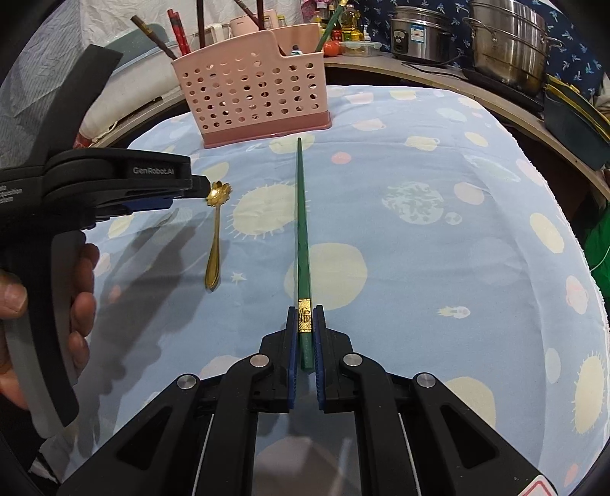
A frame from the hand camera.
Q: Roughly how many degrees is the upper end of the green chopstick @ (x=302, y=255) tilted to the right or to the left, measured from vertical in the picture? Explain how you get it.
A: Ends: upper (x=299, y=137); lower (x=307, y=373)
Result: 2 deg left
